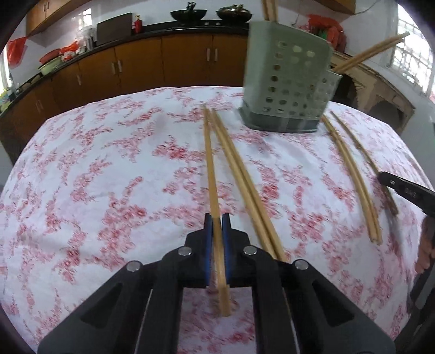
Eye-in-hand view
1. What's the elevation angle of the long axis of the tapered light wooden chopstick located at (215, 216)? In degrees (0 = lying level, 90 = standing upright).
1°
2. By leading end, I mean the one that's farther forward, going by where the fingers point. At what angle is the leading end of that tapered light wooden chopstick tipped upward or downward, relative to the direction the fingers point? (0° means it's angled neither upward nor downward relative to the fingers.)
upward by 35°
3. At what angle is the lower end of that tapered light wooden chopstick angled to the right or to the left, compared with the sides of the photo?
to the right by 6°
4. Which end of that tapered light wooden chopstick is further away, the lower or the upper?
the upper end
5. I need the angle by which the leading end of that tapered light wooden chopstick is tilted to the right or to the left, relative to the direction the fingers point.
to the left by 6°
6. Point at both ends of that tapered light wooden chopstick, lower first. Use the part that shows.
(226, 316) and (205, 114)
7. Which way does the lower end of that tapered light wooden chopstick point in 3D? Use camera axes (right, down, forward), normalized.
(0.10, 0.76, -0.64)
